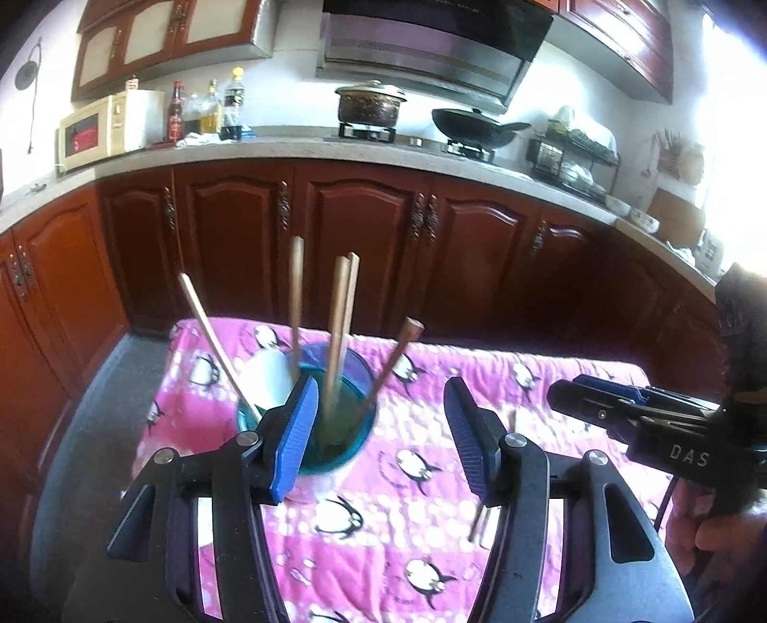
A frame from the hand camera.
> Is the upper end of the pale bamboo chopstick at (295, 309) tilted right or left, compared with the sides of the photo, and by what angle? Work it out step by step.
Ends: upper (298, 236); lower (296, 383)
Result: 1 degree right
